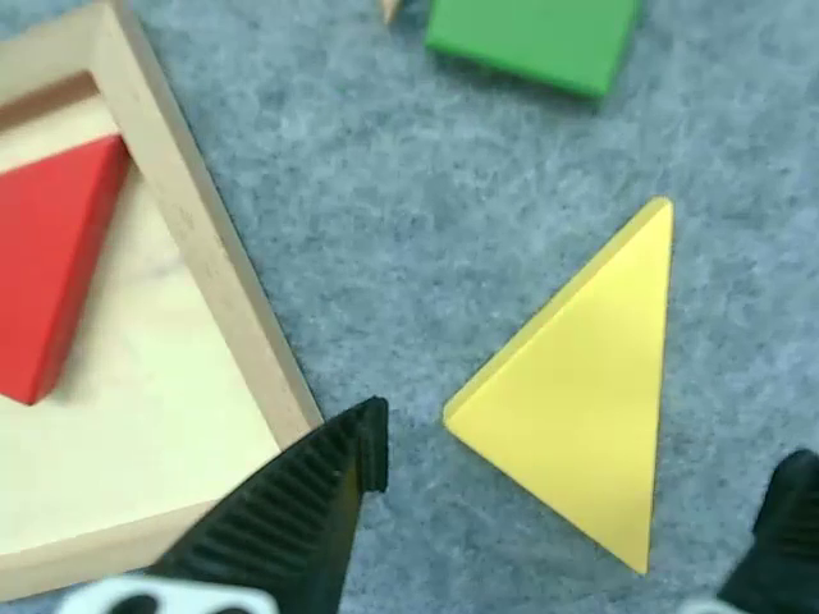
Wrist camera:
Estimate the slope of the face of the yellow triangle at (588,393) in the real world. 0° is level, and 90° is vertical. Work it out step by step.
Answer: Normal (right, down, forward): [-0.05, 0.36, -0.93]
Up: [-0.04, 0.35, -0.93]
Result: 1°
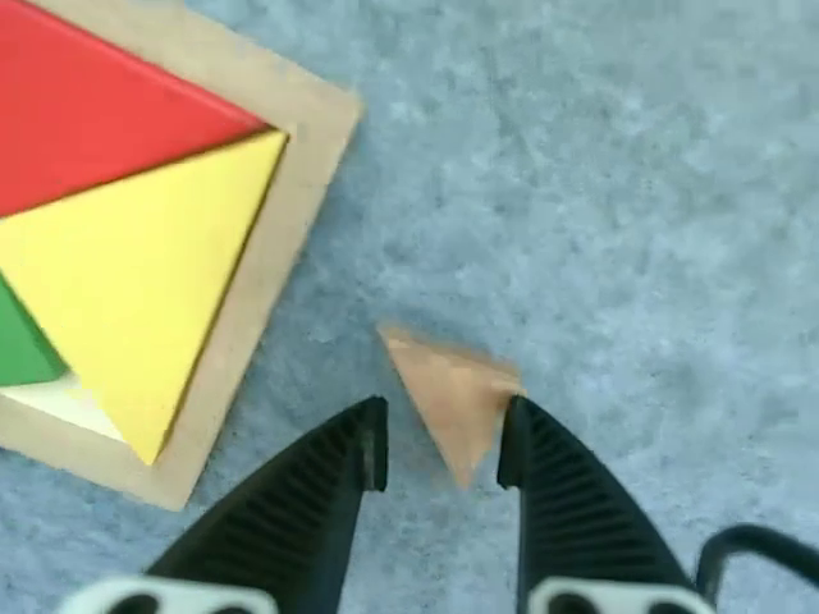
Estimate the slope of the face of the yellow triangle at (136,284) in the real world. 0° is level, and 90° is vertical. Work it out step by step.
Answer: Normal (right, down, forward): [-0.08, 0.49, -0.87]
Up: [-0.10, 0.48, -0.87]
Result: 2°
